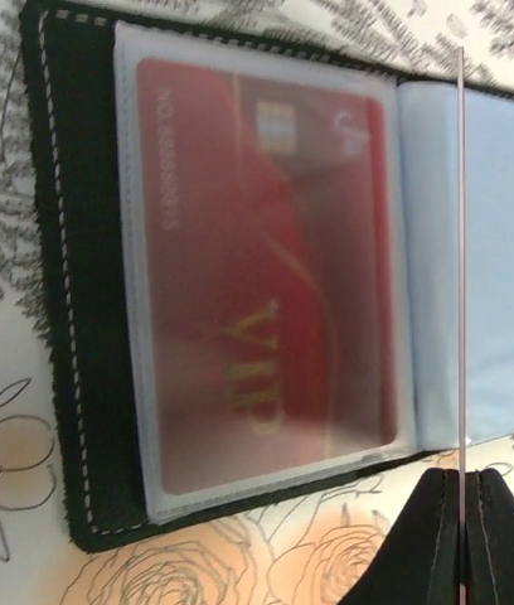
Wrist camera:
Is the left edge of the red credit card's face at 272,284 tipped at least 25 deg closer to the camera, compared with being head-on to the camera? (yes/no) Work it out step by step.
Normal (right, down, forward): (0.26, -0.03, -0.97)
Result: no
